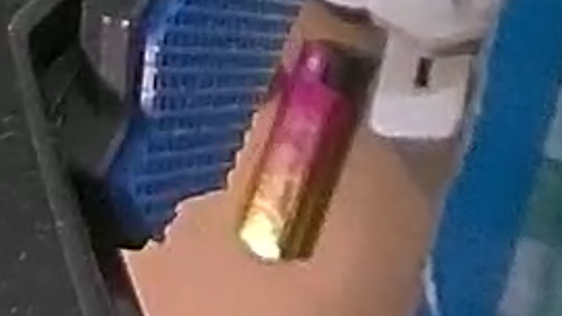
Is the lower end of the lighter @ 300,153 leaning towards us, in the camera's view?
no
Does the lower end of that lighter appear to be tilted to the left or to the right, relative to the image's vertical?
left
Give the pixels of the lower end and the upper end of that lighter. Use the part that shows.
266,263 and 336,42
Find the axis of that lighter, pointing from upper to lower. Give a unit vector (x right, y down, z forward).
[-0.32, 0.93, 0.15]
